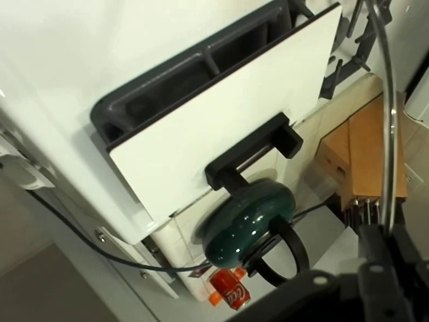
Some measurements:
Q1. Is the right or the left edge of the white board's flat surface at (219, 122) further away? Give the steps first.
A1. Normal (right, down, forward): x=0.62, y=0.68, z=-0.40
Result: the right edge

